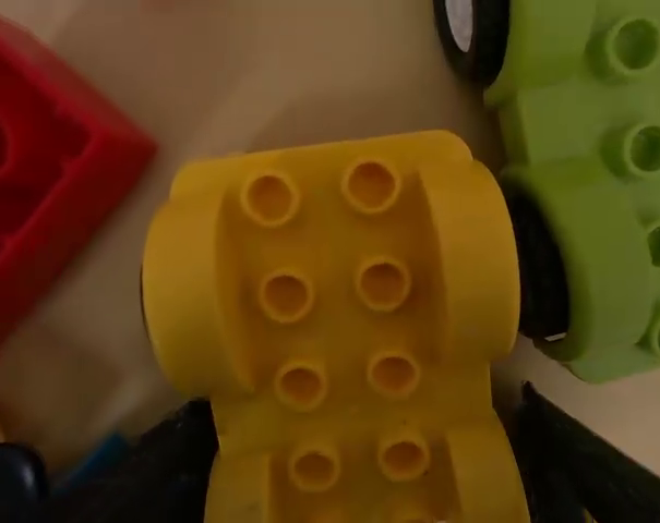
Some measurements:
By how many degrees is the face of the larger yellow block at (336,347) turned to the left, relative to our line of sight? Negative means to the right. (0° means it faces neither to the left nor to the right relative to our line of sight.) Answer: 1
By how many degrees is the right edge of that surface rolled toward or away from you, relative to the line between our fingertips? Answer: 2° away
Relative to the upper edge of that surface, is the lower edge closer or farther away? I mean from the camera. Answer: farther away
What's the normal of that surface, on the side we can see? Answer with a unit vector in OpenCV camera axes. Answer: (-0.04, 0.14, -0.99)
